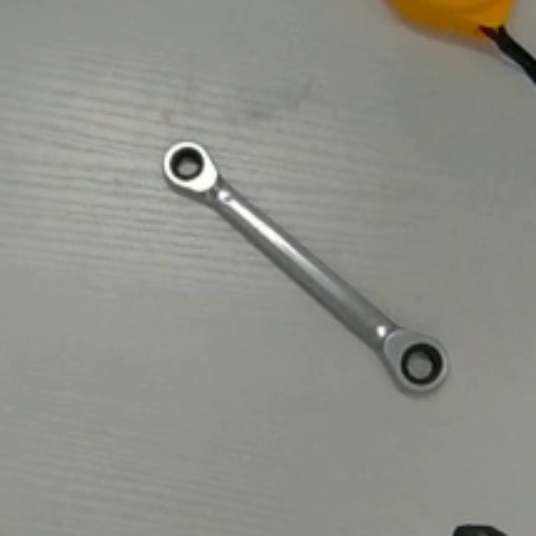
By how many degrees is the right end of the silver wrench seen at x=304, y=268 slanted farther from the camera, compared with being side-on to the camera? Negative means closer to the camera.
-5
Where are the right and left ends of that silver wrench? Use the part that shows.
x=439, y=385 and x=167, y=151
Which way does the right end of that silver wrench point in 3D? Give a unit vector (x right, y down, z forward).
x=0.76, y=0.64, z=-0.11
